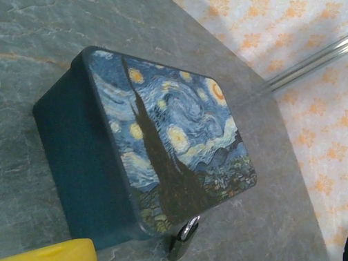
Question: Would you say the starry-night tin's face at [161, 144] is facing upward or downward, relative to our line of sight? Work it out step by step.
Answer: Normal (right, down, forward): [0.70, -0.41, -0.59]
Result: Upward.

